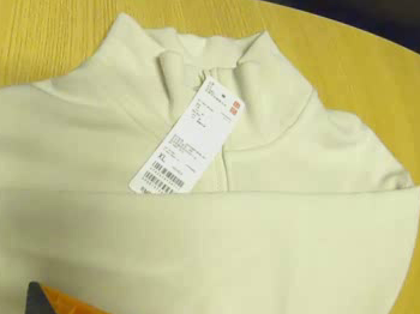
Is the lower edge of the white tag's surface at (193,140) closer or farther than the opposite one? Closer
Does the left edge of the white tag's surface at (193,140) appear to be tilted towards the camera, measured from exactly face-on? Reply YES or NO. YES
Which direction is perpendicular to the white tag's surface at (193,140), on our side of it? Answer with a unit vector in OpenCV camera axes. x=0.40, y=-0.27, z=-0.88
